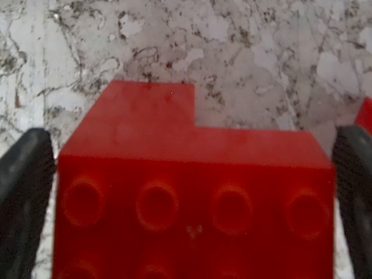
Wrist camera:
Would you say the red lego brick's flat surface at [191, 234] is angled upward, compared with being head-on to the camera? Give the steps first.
Normal (right, down, forward): [0.01, 0.39, -0.92]
Result: no

